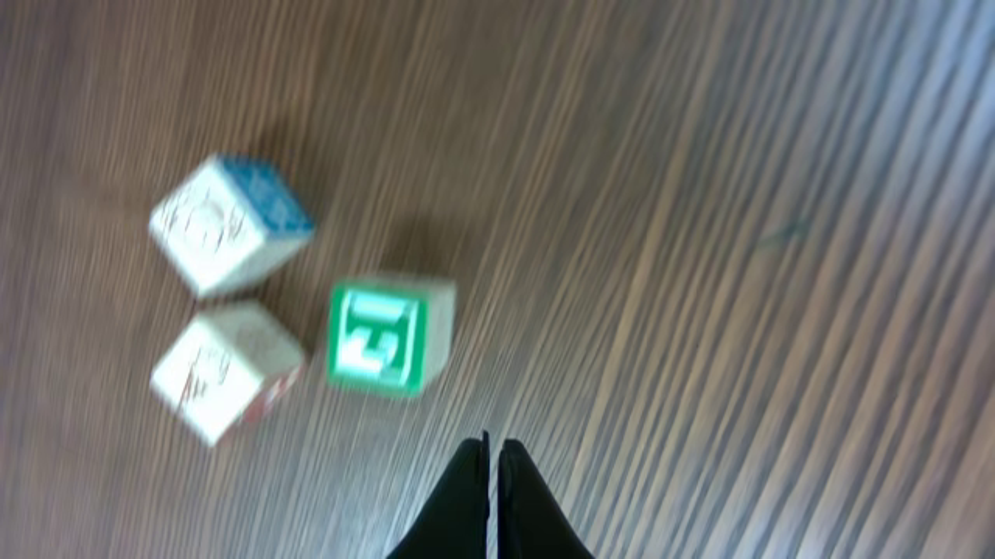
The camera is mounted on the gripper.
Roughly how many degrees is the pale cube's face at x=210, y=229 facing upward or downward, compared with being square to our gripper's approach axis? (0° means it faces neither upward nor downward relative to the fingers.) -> upward by 18°
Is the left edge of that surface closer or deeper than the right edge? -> deeper
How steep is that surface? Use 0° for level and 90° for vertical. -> 1°
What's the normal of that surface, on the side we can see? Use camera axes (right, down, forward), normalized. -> x=-0.17, y=0.12, z=-0.98
